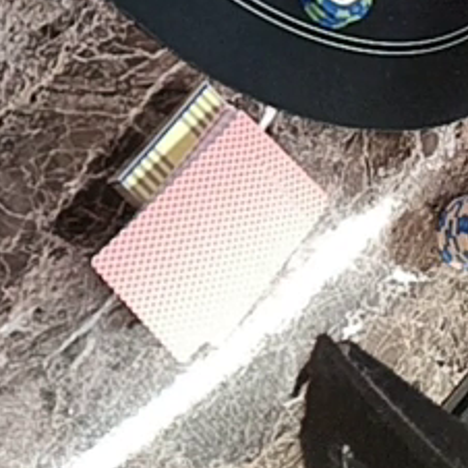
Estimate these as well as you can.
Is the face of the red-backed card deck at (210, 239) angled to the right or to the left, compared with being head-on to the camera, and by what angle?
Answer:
right by 23 deg
